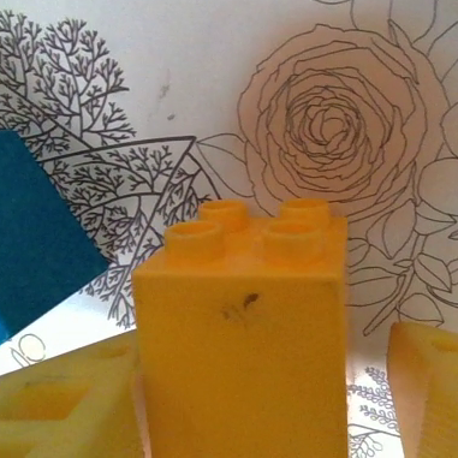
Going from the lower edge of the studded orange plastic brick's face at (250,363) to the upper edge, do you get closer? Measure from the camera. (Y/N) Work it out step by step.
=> Normal (right, down, forward): (-0.27, 0.28, -0.92)
Result: Y
